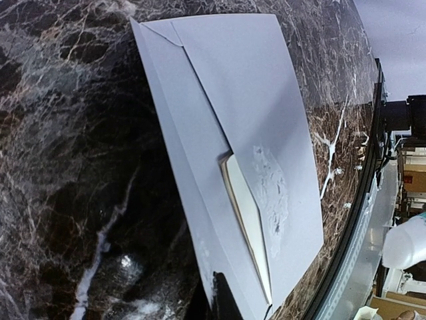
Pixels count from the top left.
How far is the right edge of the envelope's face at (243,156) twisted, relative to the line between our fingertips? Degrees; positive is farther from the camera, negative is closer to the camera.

38

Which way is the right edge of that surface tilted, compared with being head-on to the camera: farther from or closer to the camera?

farther

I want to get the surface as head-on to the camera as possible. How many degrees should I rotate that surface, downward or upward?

turn it 1° up

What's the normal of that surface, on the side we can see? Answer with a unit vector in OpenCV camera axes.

x=0.63, y=0.02, z=-0.78

